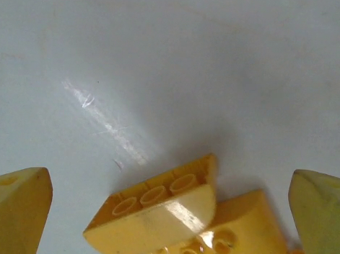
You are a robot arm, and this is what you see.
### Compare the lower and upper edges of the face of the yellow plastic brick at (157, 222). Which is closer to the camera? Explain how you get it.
Normal (right, down, forward): [-0.17, 0.30, -0.94]
Result: The upper edge.

